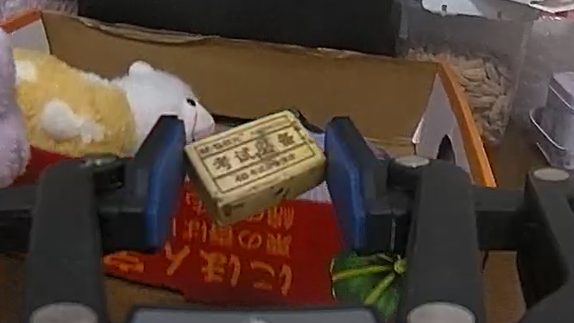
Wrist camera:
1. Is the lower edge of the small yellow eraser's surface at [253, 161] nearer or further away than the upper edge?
Nearer
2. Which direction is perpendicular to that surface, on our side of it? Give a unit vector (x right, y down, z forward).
[0.06, -0.65, -0.76]
